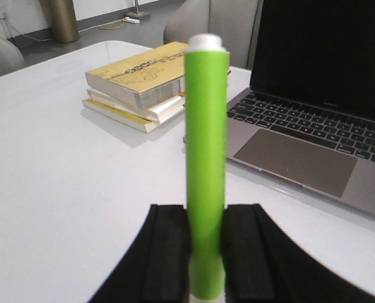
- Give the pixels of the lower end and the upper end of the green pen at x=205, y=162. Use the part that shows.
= x=206, y=299 and x=204, y=33
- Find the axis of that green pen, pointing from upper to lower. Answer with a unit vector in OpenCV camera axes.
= x=0.02, y=0.96, z=0.29
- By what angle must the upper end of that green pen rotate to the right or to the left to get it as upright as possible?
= turn it to the left by 2°
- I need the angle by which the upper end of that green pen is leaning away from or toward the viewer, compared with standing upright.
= away from the viewer by 20°
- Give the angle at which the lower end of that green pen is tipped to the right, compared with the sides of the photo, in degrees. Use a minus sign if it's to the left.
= 0
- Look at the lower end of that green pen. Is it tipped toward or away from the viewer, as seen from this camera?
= away from the viewer
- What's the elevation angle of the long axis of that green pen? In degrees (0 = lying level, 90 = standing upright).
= 70°
